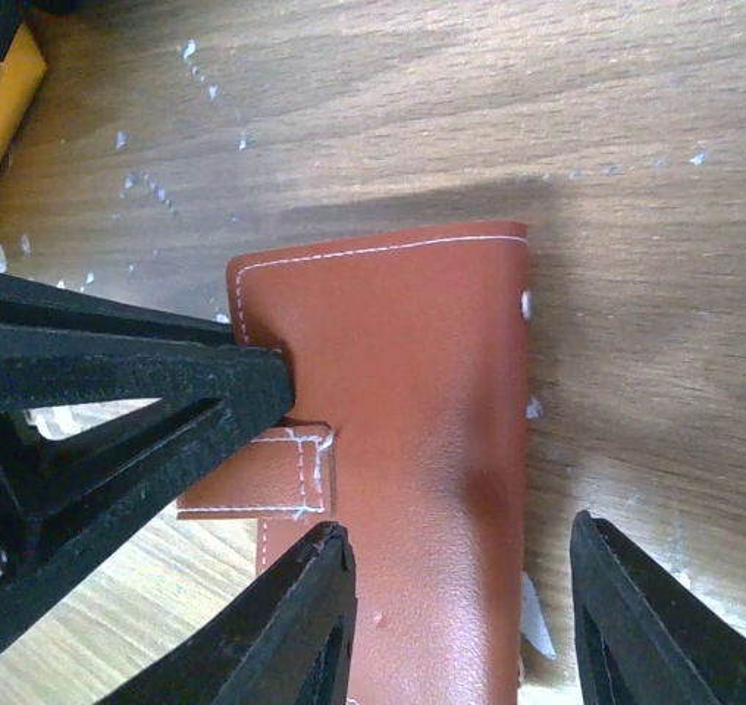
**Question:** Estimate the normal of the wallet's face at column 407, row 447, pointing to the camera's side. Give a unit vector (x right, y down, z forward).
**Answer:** [-0.60, 0.04, -0.80]

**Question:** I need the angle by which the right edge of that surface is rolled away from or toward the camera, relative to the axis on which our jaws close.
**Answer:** 28 deg toward

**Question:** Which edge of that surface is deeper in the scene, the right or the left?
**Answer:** Left

